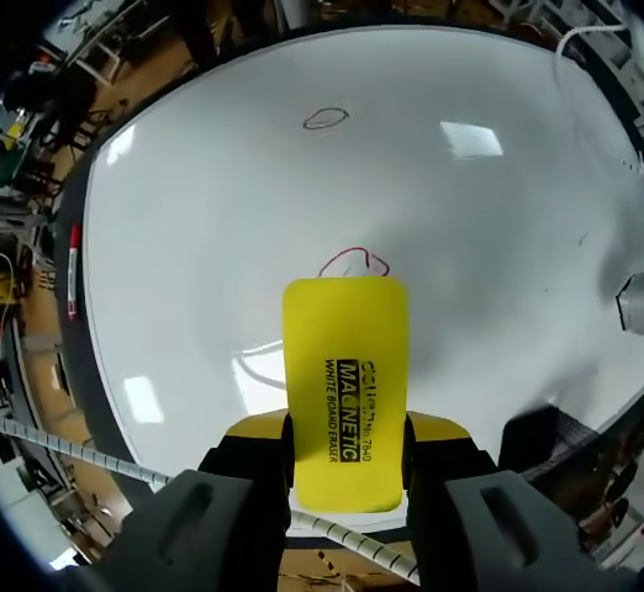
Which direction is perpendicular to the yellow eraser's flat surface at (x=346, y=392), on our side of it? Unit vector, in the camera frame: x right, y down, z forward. x=-0.13, y=-0.10, z=-0.99
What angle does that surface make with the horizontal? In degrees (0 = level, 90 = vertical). 6°
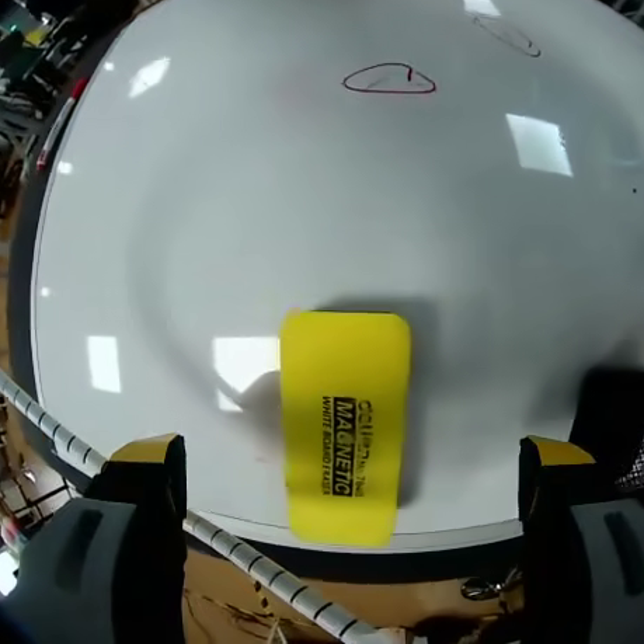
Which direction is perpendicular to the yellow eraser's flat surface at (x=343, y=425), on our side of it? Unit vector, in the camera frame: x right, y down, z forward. x=-0.21, y=0.02, z=-0.98
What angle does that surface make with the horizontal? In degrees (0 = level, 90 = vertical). 1°
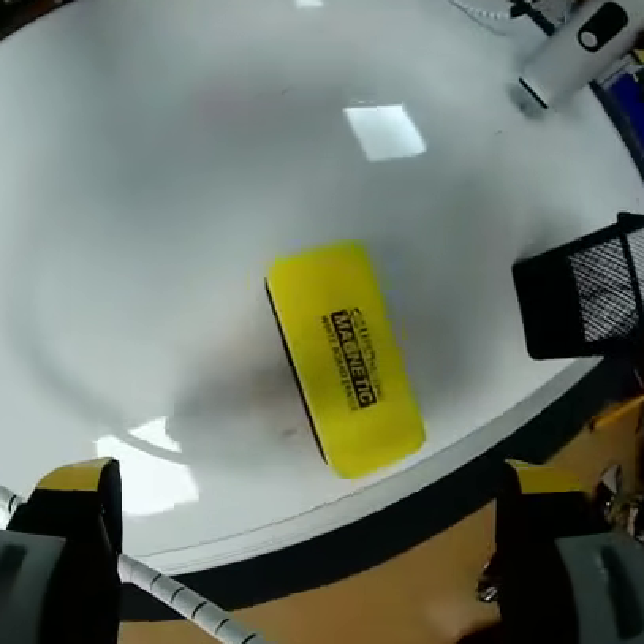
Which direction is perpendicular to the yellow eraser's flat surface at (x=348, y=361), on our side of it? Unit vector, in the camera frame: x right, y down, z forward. x=0.12, y=-0.10, z=-0.99
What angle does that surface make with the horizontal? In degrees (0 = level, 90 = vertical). 4°
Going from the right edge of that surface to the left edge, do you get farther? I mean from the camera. No
